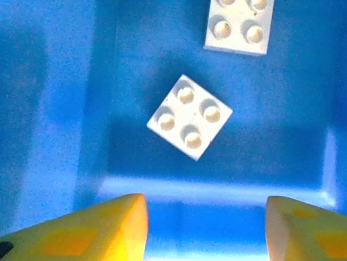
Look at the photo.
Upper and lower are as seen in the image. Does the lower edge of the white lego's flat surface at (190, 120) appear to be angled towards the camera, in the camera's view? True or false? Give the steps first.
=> Normal (right, down, forward): [-0.04, 0.19, -0.98]
Result: False
